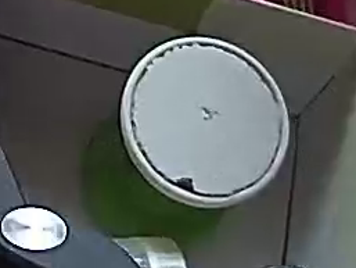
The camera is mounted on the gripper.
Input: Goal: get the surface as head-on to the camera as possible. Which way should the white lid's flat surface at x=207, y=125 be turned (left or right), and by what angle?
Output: Turn it left by 23°.
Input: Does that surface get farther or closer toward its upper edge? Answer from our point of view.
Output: Farther.
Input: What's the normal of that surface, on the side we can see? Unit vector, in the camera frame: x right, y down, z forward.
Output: [0.33, -0.39, -0.86]
